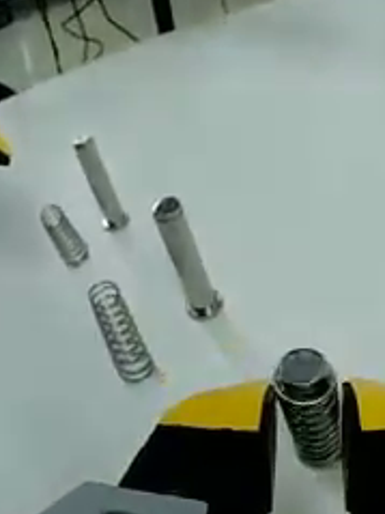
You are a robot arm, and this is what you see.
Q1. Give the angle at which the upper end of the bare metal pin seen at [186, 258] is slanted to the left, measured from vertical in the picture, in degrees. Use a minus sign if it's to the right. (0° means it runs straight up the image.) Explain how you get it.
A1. Ends: upper [163, 197]; lower [210, 317]
Result: 21

